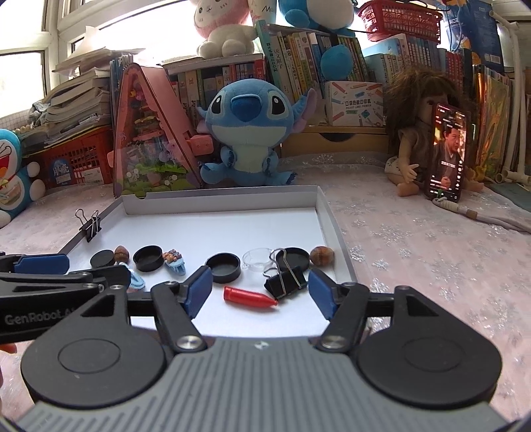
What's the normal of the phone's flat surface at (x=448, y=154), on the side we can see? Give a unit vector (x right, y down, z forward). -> [-0.14, 0.19, -0.97]
